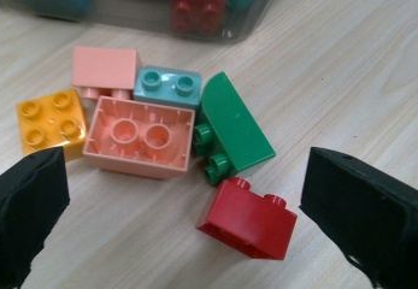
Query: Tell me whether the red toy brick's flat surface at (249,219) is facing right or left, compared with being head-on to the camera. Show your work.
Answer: Normal (right, down, forward): [0.17, -0.38, -0.91]
Result: Right.
